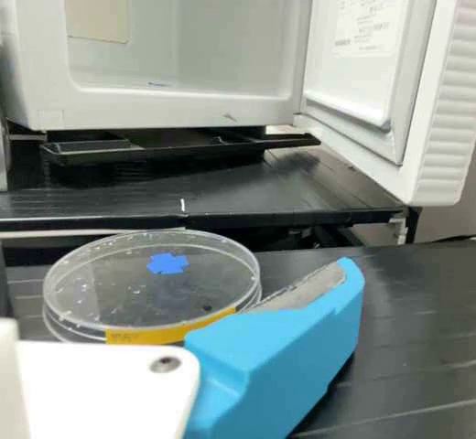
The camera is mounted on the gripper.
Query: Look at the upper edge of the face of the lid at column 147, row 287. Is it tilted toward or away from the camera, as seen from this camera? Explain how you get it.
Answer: Normal (right, down, forward): x=0.06, y=-0.91, z=-0.41
Result: away
